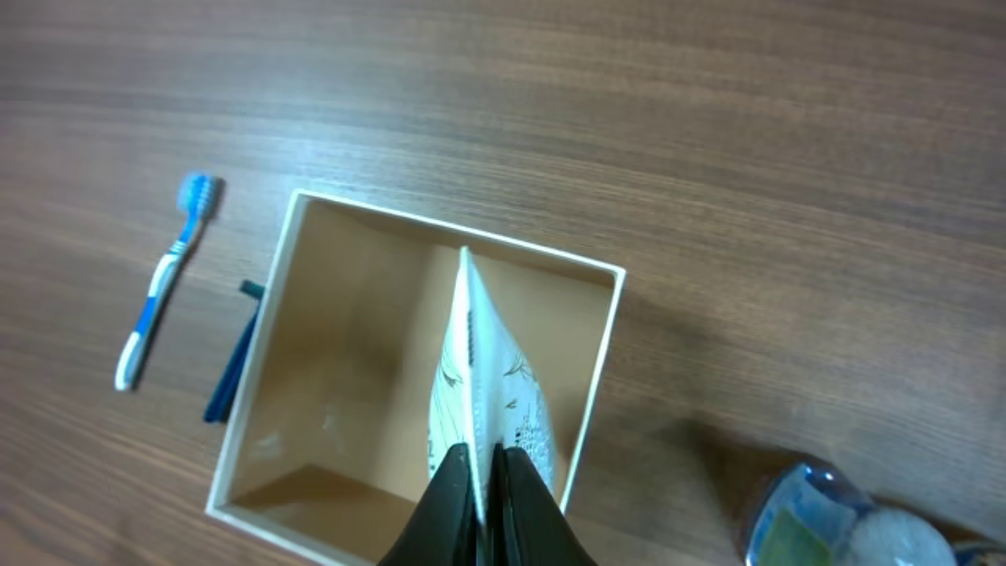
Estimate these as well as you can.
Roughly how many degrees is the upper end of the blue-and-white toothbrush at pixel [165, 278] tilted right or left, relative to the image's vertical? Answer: 24 degrees right
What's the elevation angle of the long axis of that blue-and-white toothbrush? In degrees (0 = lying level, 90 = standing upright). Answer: 1 degree
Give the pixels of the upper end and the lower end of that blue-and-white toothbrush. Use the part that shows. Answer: [210, 176] and [116, 390]
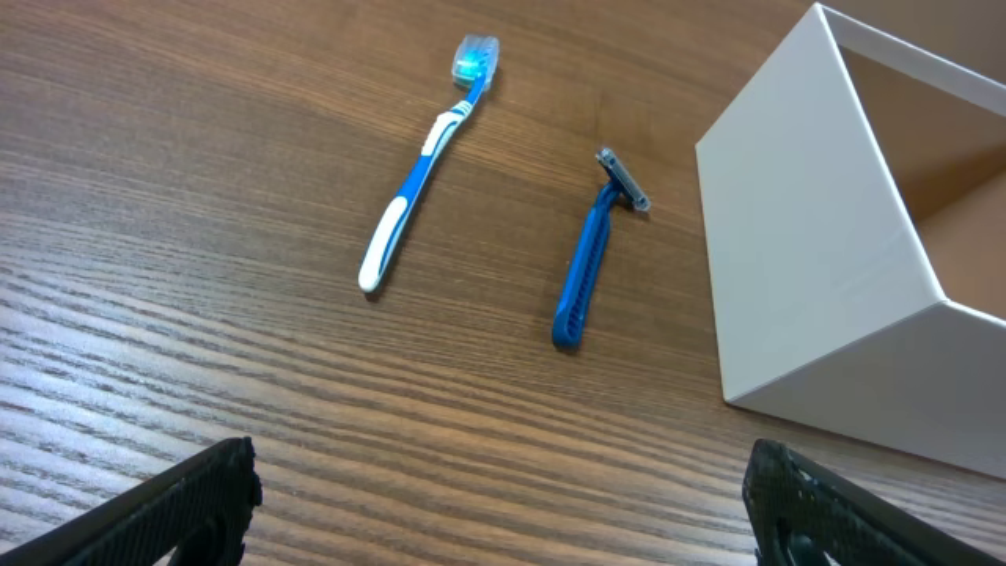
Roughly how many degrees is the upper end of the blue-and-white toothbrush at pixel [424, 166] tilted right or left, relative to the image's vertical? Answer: 28 degrees right
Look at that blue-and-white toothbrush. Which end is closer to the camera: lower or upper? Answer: Lower
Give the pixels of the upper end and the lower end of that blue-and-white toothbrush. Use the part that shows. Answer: [494, 37] and [358, 288]
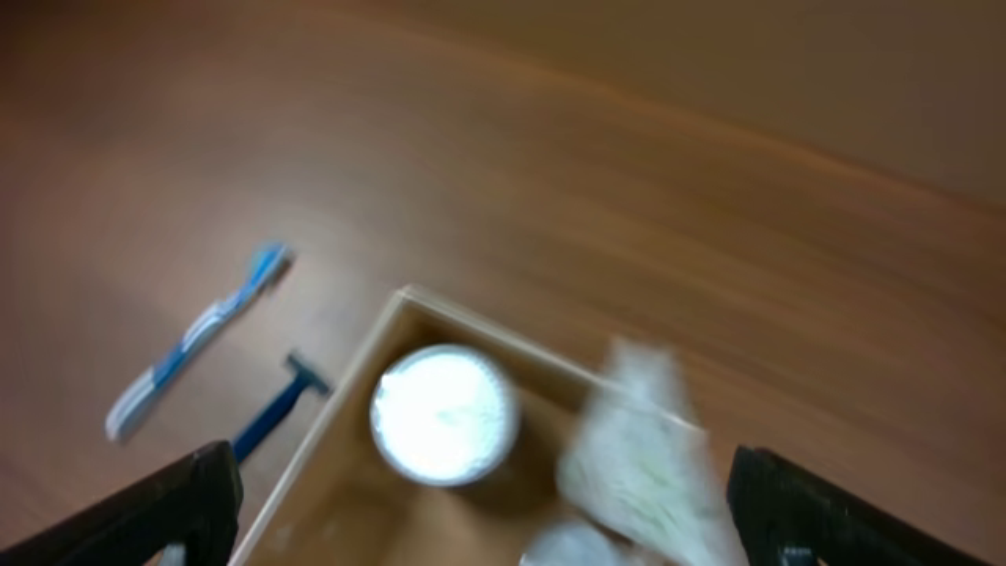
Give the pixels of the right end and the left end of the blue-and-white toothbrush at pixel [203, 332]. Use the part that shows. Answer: [289, 249] and [100, 433]
